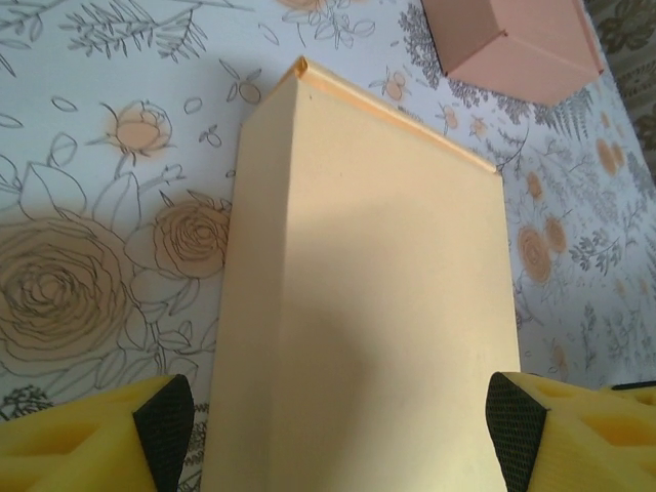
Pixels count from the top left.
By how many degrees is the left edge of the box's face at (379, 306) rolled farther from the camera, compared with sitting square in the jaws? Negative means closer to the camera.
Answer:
-36
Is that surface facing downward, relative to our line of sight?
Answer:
No
